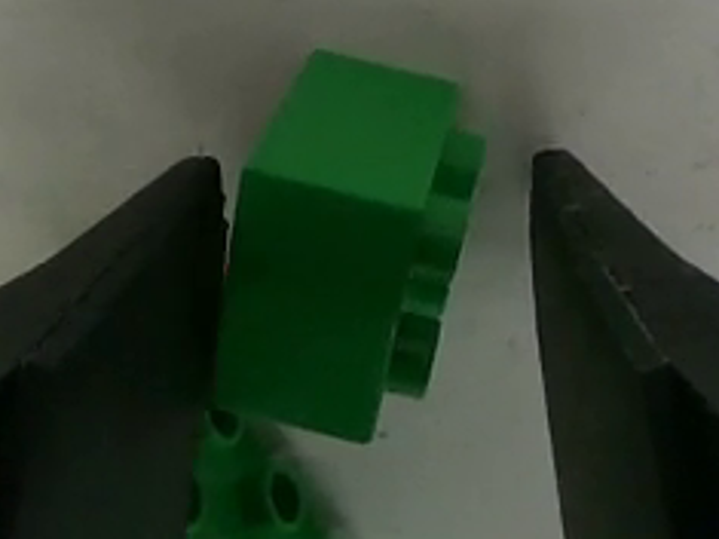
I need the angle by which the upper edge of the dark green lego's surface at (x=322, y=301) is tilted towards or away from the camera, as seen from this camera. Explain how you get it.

Normal (right, down, forward): x=-0.20, y=0.47, z=-0.86
Result: 30° towards the camera.

